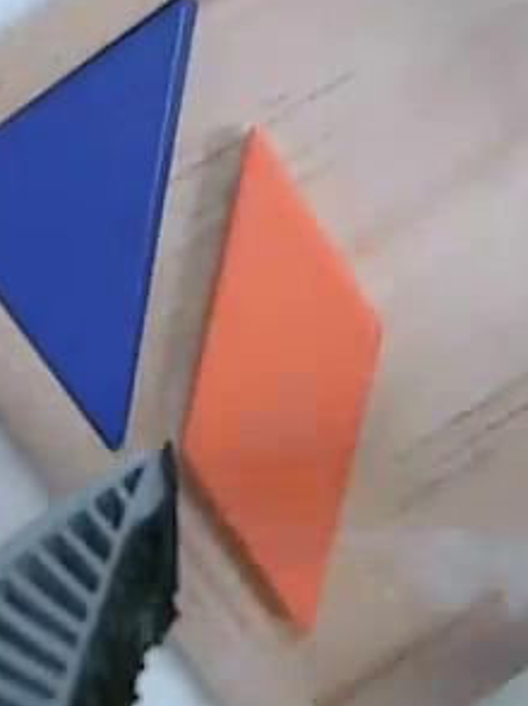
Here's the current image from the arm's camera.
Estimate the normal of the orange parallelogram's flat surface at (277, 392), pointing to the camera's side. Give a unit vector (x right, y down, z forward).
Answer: (0.07, 0.14, -0.99)
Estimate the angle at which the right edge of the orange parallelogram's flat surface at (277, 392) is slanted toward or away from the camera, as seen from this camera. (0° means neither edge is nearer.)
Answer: away by 4 degrees
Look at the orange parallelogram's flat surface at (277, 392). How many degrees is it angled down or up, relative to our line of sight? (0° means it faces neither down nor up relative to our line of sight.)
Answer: down by 10 degrees
